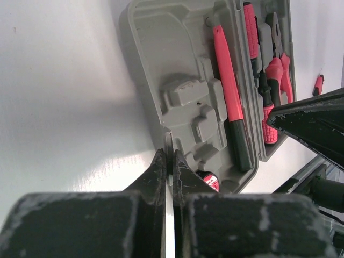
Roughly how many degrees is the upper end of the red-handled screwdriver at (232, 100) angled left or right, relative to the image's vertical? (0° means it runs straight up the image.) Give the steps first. Ends: upper (217, 25); lower (245, 171)
Result: left by 11°
